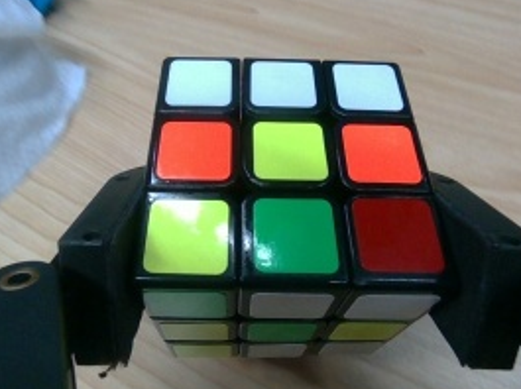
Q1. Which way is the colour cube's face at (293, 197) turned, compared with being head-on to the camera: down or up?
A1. Up

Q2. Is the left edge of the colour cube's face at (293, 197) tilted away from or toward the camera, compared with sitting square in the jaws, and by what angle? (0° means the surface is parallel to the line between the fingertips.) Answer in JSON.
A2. {"direction": "none", "degrees": 0}

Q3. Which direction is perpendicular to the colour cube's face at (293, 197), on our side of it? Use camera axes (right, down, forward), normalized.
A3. [0.05, -0.45, -0.89]

